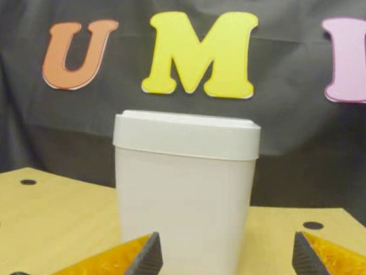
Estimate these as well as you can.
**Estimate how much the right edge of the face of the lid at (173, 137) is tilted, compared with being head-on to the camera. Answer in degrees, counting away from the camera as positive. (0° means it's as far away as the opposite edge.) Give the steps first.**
Normal (right, down, forward): x=-0.19, y=0.14, z=-0.97
Result: -13

